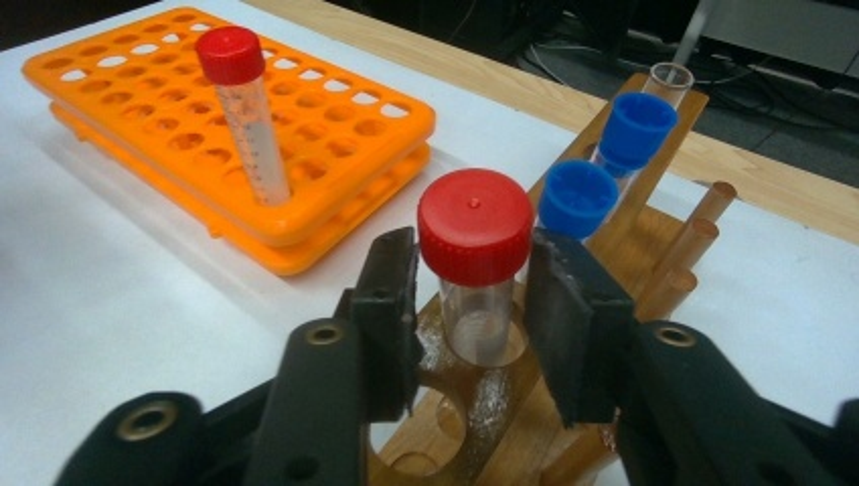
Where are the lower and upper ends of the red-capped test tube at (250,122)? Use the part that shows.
(274,205) and (222,28)
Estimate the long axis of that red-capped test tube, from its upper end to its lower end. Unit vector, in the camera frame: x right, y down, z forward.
[-0.07, 0.61, 0.79]
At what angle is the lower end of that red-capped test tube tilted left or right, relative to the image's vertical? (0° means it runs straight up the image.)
Right by 17°.
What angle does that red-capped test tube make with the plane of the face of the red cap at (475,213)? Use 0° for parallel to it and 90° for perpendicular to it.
82°.
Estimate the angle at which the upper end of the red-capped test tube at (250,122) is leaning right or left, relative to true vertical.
Right by 1°.
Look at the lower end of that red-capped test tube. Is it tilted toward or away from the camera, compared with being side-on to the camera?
Away.
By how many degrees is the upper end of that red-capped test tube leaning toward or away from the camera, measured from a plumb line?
Toward by 4°.
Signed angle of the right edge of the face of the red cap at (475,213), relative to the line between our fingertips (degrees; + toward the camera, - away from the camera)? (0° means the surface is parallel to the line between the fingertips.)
4
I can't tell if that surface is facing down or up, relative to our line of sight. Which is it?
Up.
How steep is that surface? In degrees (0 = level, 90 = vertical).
7°.
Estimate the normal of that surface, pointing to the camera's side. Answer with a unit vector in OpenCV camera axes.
[-0.06, -0.60, -0.79]
